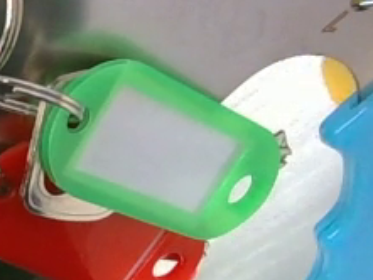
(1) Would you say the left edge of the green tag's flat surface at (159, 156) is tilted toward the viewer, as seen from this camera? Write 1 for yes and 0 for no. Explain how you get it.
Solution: Normal (right, down, forward): [0.51, 0.26, -0.82]
Result: 1
